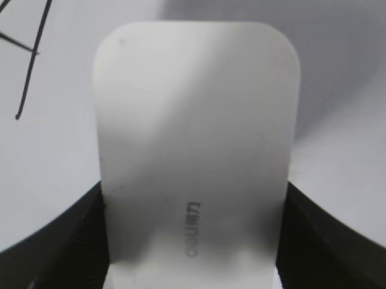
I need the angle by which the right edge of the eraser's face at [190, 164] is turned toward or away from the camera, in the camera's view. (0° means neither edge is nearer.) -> Toward by 3°.
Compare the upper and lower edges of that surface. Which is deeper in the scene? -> Lower.
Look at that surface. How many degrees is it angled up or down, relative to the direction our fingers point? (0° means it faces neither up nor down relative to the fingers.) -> Up by 9°.
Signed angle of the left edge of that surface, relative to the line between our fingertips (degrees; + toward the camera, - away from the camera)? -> -4
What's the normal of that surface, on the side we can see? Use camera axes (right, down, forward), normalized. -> x=-0.04, y=0.30, z=-0.95
